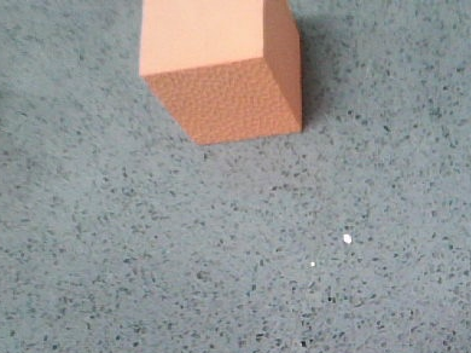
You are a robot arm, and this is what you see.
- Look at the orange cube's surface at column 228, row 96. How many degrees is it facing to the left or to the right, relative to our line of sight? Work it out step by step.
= Normal (right, down, forward): [-0.05, 0.87, -0.49]
Result: 6 degrees left
